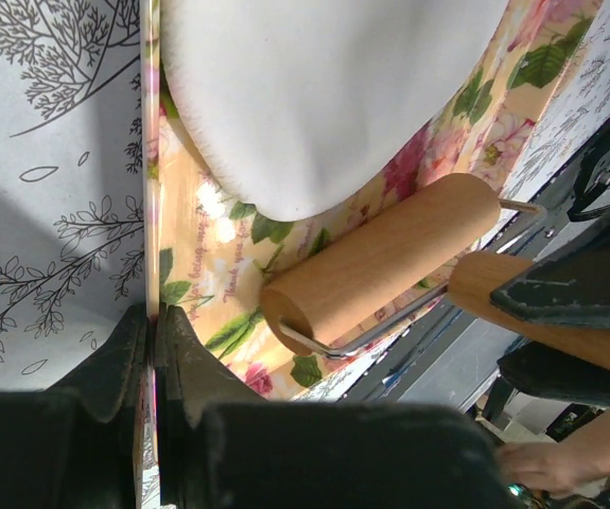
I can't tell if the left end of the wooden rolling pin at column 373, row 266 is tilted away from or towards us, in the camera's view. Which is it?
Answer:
Towards
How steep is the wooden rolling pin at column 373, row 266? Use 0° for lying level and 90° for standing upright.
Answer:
2 degrees
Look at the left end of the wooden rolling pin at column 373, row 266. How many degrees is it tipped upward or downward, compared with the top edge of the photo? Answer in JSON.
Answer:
{"direction": "down", "degrees": 34}
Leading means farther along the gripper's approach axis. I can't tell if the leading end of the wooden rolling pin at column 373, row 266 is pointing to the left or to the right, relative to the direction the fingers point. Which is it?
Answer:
Right
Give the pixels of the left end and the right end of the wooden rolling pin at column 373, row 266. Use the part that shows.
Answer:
column 274, row 332 and column 490, row 187
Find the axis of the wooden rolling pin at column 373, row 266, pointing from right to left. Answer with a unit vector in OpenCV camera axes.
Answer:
[-0.72, 0.46, -0.52]
